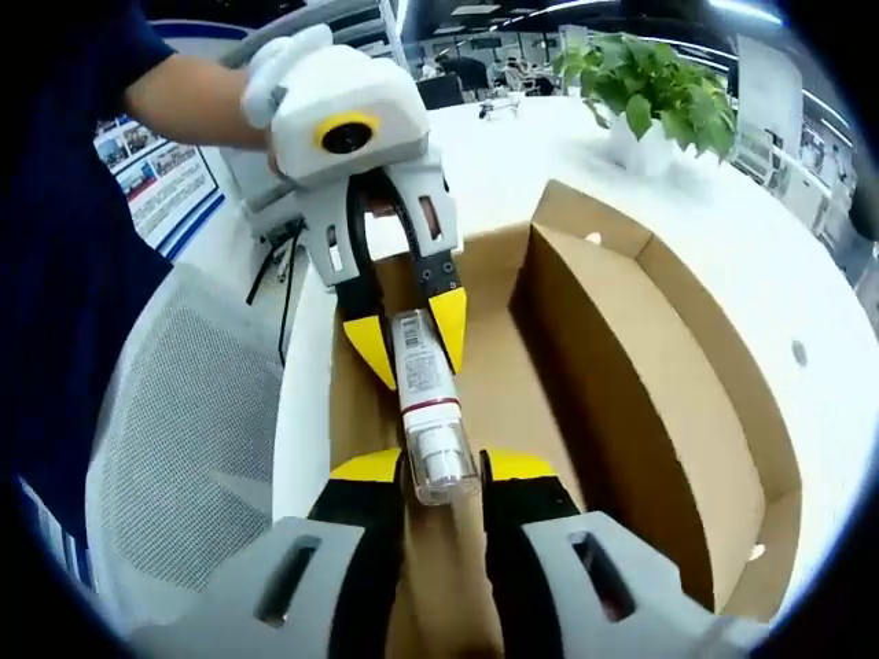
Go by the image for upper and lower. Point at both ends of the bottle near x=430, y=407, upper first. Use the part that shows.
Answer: x=411, y=311 and x=451, y=502
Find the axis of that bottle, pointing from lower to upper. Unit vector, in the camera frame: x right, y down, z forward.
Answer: x=-0.19, y=-0.70, z=0.69
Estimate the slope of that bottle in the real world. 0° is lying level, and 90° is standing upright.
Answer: 3 degrees
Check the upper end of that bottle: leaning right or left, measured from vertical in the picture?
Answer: left
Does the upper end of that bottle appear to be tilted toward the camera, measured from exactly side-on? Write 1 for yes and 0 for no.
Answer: 0
